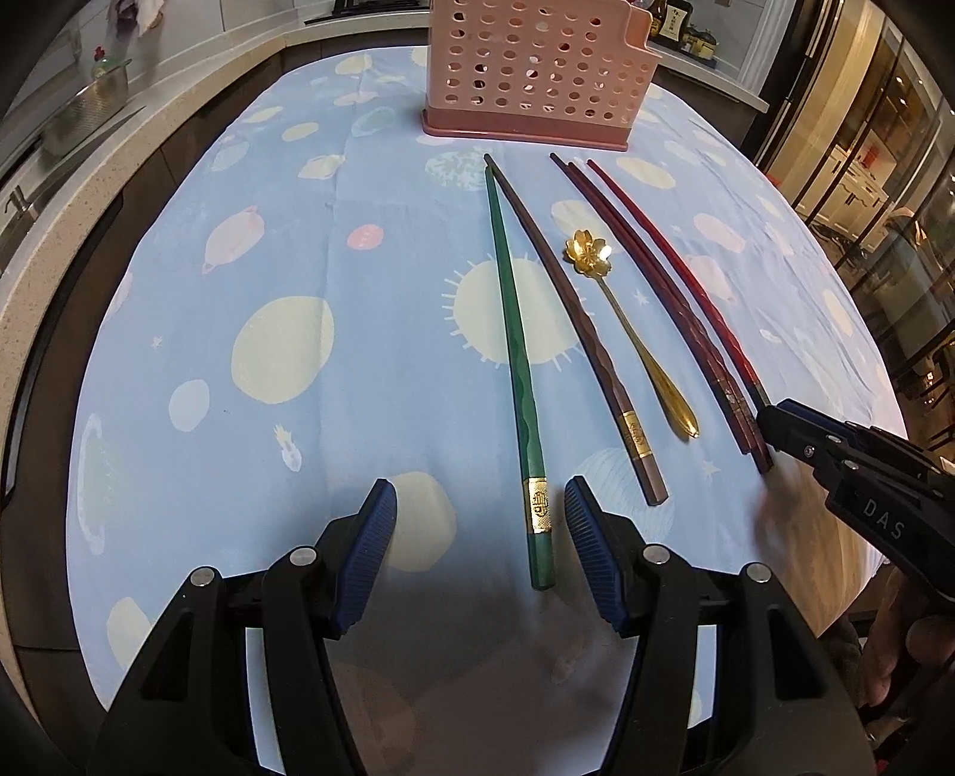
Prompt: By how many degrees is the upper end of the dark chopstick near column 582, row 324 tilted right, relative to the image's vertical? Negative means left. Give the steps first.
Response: Ends: upper column 484, row 154; lower column 659, row 504
Result: -27

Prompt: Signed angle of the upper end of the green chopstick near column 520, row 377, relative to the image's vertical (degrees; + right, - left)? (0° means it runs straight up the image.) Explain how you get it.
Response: Ends: upper column 487, row 167; lower column 544, row 589
Result: -8

